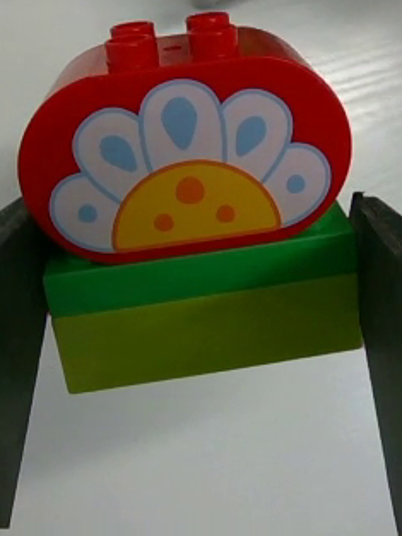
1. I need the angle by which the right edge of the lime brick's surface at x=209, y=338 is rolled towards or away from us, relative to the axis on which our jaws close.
6 degrees away
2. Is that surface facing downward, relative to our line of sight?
yes
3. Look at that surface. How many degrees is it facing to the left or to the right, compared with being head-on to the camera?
6 degrees right
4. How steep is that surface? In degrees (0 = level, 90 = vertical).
27 degrees
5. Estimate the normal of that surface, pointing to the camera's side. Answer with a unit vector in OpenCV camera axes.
[0.07, 0.58, -0.81]
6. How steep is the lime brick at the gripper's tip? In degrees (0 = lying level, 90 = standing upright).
3 degrees
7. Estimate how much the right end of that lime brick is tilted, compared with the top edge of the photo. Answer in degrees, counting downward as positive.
-9
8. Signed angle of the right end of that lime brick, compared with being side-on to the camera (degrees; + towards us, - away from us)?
1
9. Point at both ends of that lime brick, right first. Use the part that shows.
x=363, y=311 and x=56, y=359
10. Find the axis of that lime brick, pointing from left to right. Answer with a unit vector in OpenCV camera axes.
[0.99, -0.14, -0.02]
